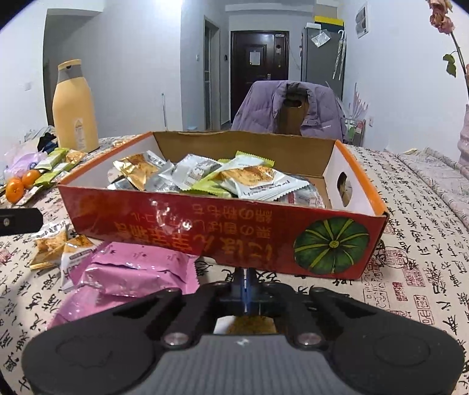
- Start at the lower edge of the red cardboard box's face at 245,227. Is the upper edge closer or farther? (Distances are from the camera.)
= Closer
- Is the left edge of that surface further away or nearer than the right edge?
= Further away
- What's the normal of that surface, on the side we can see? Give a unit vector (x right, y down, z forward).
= (-0.22, 0.50, -0.84)
